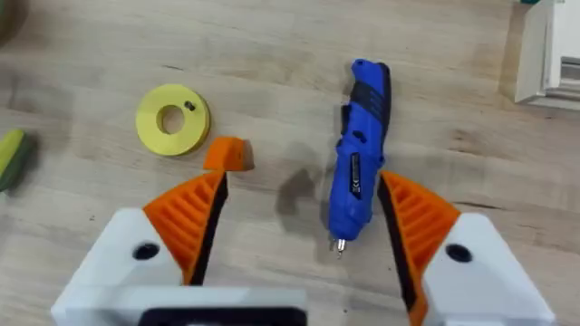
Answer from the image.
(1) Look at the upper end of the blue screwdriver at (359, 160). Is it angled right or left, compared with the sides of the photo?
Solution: Right.
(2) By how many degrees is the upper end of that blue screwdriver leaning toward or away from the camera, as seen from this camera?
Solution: 8 degrees away from the camera.
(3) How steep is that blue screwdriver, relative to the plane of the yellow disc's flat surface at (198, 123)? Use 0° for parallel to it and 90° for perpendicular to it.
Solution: 3 degrees.
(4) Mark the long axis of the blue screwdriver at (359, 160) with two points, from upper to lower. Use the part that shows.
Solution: (378, 60) and (340, 257)
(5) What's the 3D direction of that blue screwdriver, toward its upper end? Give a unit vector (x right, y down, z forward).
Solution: x=0.21, y=-0.98, z=0.08
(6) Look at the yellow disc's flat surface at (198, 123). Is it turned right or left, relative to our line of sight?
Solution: Left.
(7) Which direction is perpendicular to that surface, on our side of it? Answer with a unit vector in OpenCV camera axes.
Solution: x=-0.11, y=-0.05, z=-0.99
